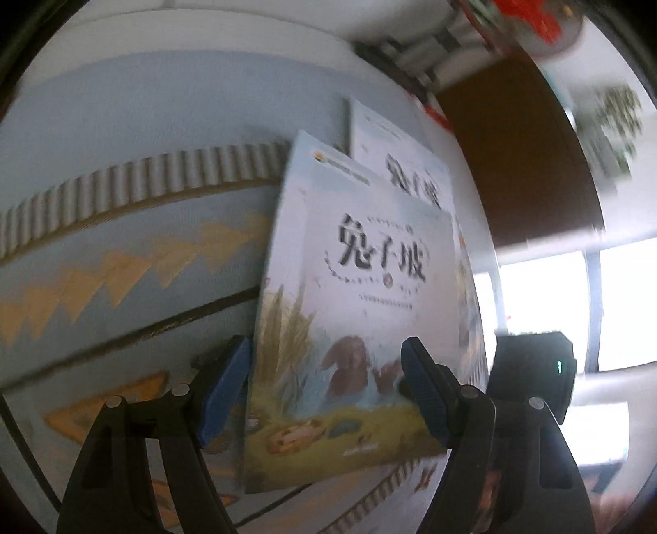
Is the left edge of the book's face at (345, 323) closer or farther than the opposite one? closer
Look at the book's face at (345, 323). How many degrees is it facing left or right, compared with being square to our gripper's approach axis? 36° right
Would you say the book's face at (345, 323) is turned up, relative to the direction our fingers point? yes
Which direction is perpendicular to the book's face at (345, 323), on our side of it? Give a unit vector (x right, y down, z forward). [0.56, -0.17, -0.81]
